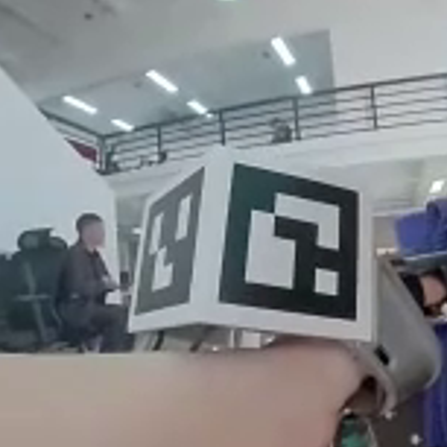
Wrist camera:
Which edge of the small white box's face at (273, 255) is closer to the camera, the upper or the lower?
lower

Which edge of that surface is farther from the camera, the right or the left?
right

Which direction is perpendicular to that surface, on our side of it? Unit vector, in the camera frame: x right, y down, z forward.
(0.27, -0.31, -0.91)

